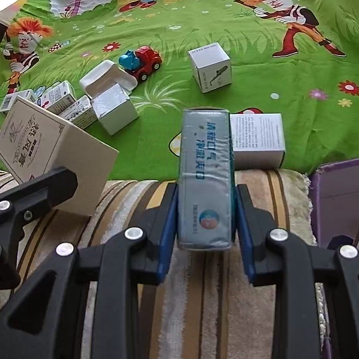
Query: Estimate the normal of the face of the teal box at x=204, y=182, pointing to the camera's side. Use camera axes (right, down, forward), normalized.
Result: x=-0.14, y=-0.19, z=-0.97
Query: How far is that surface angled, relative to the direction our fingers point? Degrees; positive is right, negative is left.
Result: -2
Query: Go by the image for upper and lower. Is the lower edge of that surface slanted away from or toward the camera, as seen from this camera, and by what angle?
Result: 10° toward
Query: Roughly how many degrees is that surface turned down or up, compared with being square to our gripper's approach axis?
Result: 38° up
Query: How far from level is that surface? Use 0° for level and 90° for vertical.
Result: 14°
